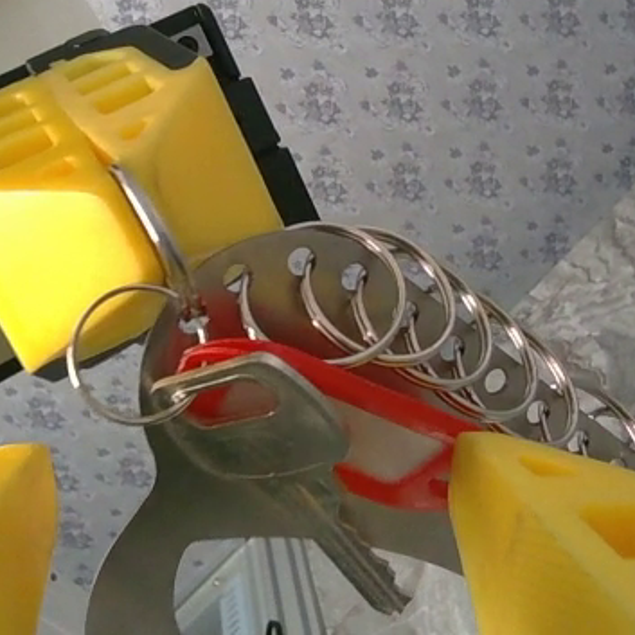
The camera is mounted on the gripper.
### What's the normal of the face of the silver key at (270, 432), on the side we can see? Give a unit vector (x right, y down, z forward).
x=-0.05, y=0.48, z=-0.87

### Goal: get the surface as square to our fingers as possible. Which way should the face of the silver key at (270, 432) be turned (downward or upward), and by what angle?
turn it 5° down

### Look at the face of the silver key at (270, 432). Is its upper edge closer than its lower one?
yes

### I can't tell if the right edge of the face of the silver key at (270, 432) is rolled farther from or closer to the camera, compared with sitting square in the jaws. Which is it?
closer

